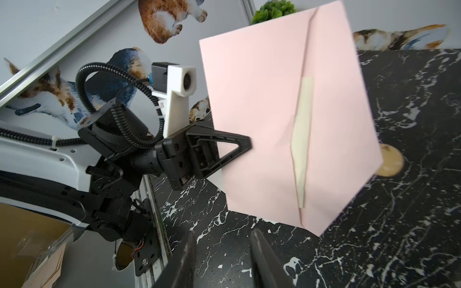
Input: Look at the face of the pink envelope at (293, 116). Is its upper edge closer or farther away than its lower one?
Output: closer
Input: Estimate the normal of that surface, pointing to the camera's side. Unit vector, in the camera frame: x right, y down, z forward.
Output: x=-0.37, y=0.35, z=-0.86
